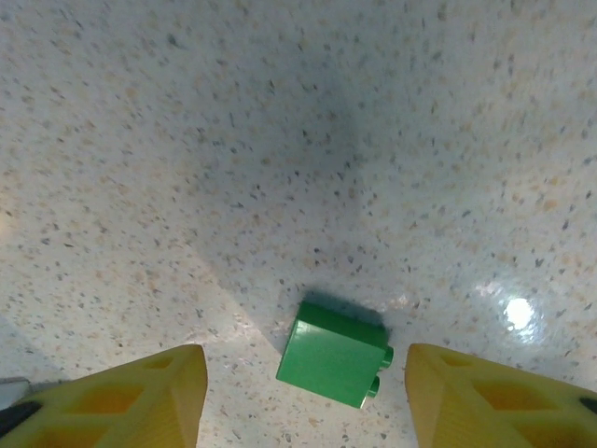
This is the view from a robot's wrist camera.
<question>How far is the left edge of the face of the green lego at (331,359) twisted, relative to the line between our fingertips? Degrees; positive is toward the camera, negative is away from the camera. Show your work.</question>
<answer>Normal (right, down, forward): [-0.15, 0.24, -0.96]
Line between the fingertips: [1.00, -0.01, -0.01]
Result: -8</answer>
